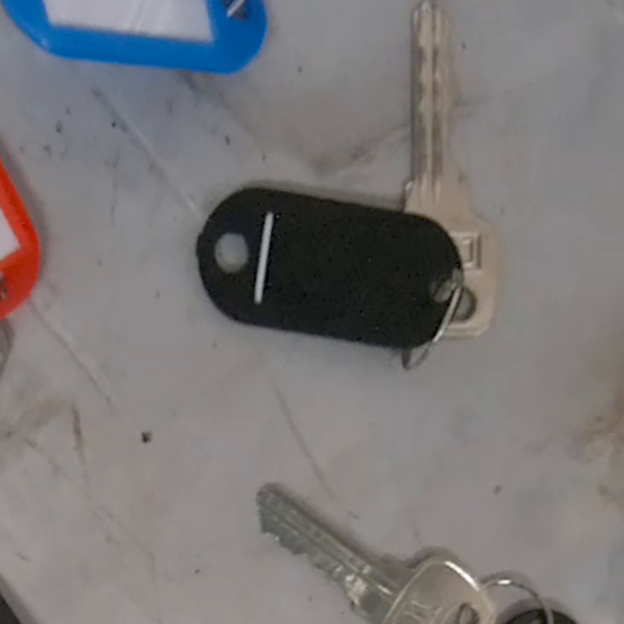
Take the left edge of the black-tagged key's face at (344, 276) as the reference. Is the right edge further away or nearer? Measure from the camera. Further away.
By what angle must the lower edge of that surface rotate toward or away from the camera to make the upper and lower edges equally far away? Turn it 13 degrees away from the camera.
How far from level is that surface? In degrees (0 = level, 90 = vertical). 6 degrees.
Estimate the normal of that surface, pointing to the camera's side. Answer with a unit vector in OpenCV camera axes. [0.16, -0.19, -0.97]
